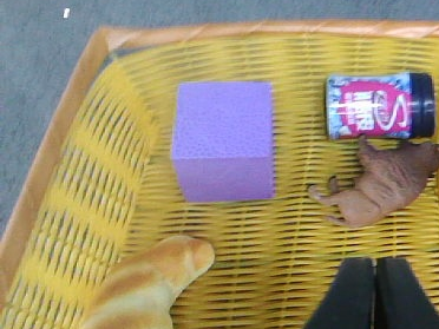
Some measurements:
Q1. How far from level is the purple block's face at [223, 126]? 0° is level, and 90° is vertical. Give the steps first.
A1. Normal (right, down, forward): x=-0.14, y=-0.53, z=-0.83
Up: x=-0.19, y=-0.58, z=-0.79
Result: 5 degrees

